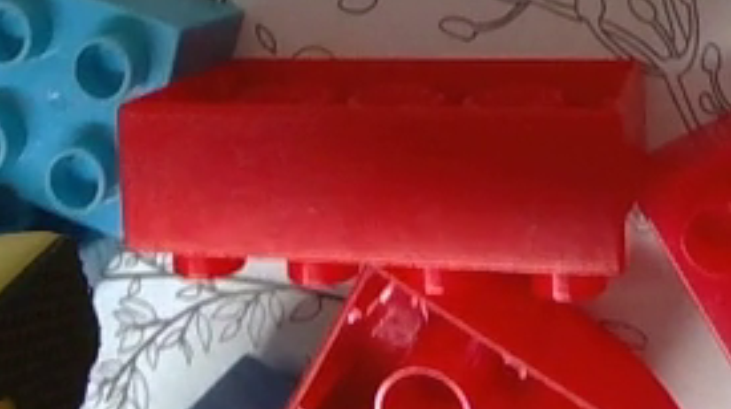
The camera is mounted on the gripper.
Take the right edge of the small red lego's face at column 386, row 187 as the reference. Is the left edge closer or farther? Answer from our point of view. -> farther
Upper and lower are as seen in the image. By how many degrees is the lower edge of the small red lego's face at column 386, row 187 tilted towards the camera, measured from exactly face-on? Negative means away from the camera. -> -19
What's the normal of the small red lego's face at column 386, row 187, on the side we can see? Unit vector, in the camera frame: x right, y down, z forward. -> x=-0.35, y=0.32, z=-0.88
